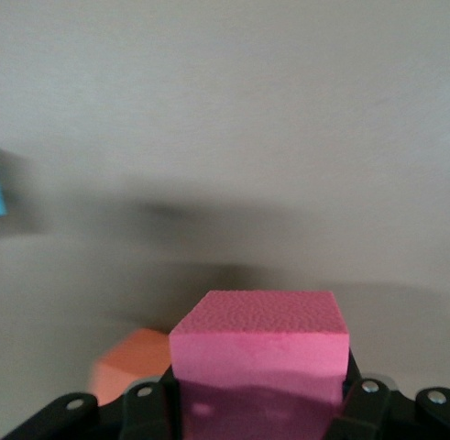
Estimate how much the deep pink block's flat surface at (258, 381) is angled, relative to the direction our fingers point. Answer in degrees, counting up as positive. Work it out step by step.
Normal (right, down, forward): [-0.19, 0.15, -0.97]
Fingers: [0.17, -0.11, 0.98]
Result: -2
